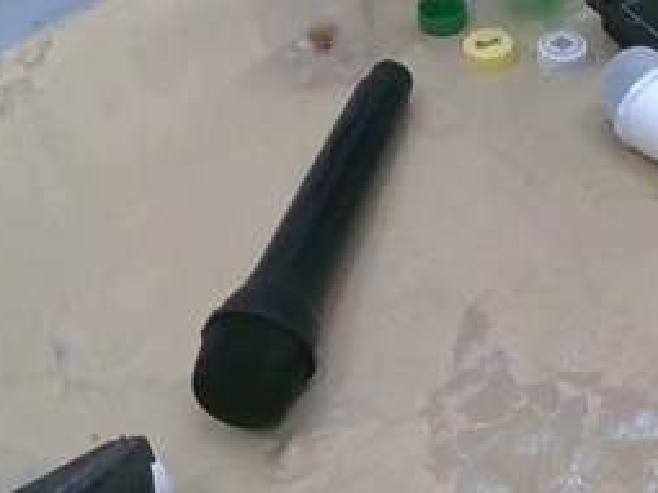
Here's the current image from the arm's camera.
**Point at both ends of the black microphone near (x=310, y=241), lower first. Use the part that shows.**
(x=226, y=422) and (x=394, y=62)

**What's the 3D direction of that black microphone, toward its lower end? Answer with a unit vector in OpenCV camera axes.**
[-0.28, 0.65, -0.71]

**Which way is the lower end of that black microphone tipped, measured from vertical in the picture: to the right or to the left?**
left

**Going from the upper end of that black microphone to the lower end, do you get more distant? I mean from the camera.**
no

